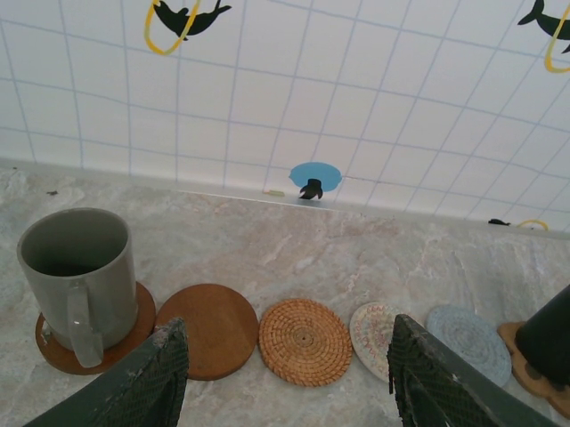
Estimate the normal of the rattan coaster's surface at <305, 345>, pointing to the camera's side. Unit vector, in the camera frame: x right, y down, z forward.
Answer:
x=0.20, y=-0.75, z=-0.62
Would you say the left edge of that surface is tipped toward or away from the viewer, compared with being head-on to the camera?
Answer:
toward
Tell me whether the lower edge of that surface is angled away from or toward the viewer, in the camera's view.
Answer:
toward
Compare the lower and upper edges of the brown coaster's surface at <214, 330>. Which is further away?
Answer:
upper
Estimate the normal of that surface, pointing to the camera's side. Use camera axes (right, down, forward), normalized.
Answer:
x=0.20, y=-0.75, z=-0.64
